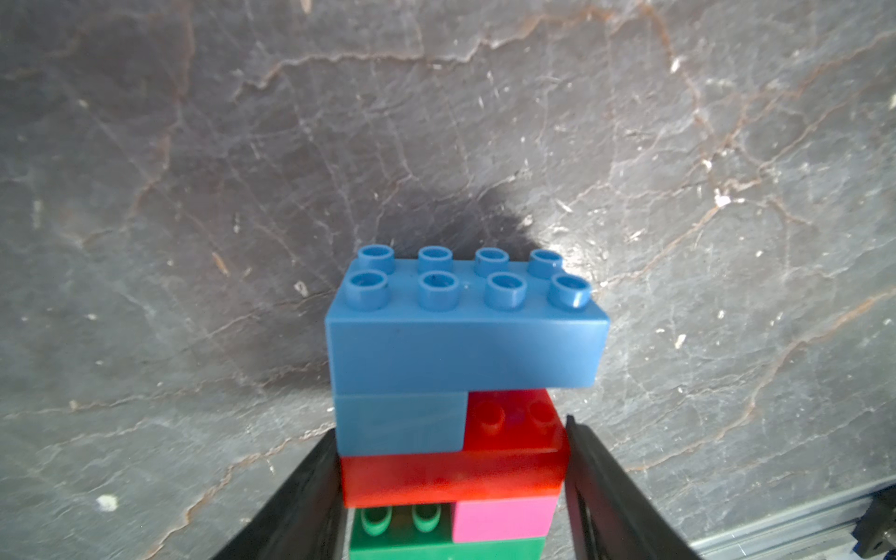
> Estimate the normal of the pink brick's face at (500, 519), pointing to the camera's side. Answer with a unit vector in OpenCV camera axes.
(0.11, 0.35, -0.93)
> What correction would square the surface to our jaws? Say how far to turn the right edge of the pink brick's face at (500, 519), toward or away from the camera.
turn it 7° toward the camera
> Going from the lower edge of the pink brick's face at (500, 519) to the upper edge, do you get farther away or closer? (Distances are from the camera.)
closer
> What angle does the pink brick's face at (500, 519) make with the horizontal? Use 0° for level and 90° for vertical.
5°
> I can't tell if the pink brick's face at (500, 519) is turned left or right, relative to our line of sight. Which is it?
right
